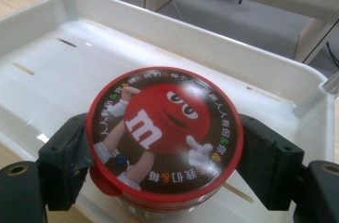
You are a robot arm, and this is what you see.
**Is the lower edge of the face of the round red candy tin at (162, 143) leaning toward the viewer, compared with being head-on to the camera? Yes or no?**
Yes

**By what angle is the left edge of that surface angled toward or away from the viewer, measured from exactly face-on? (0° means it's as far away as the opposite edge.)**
Toward by 5°

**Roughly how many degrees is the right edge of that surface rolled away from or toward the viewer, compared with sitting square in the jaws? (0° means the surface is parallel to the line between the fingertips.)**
Toward by 1°

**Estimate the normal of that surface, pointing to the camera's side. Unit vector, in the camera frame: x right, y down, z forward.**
x=0.11, y=-0.54, z=-0.83

